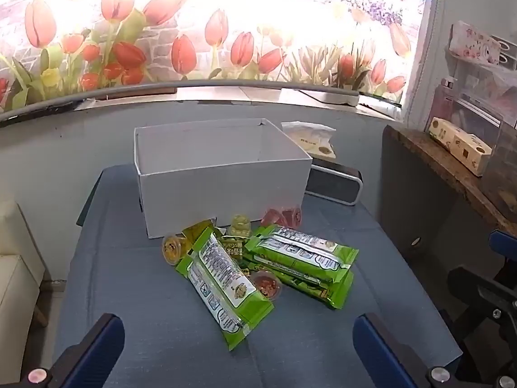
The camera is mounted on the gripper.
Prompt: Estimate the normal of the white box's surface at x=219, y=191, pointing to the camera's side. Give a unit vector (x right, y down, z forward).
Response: (0.39, 0.55, -0.73)

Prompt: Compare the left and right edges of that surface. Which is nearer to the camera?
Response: left

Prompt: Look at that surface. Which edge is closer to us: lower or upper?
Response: upper

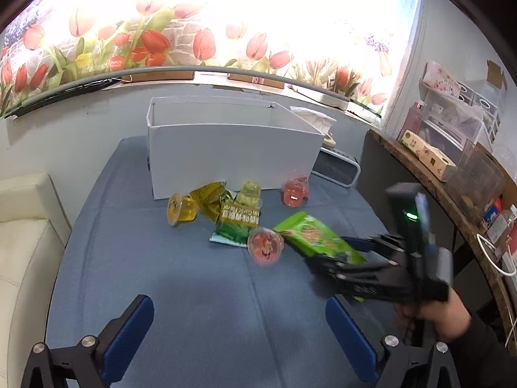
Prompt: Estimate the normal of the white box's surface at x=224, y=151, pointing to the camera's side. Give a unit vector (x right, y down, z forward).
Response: (0.40, 0.62, -0.68)

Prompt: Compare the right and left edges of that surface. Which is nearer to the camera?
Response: left

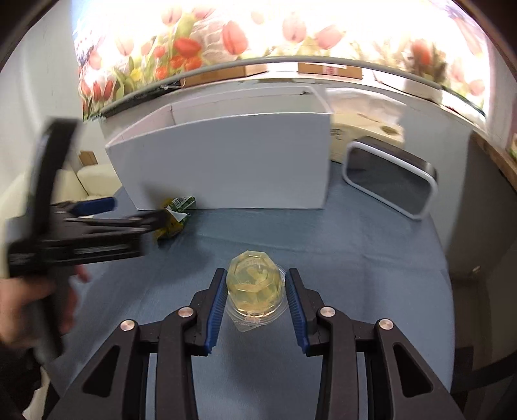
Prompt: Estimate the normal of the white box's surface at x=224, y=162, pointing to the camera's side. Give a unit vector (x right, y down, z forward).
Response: (-0.12, 0.69, -0.71)

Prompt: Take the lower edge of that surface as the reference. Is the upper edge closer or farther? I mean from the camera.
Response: closer

